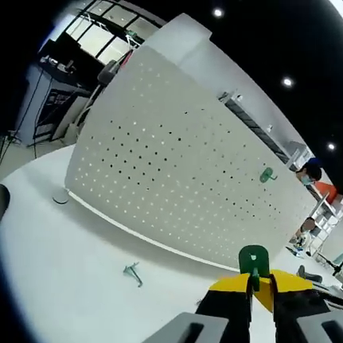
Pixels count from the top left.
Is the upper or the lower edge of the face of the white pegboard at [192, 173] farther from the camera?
Lower
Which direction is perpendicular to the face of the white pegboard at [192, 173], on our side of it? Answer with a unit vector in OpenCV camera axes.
(0.01, 0.26, -0.97)
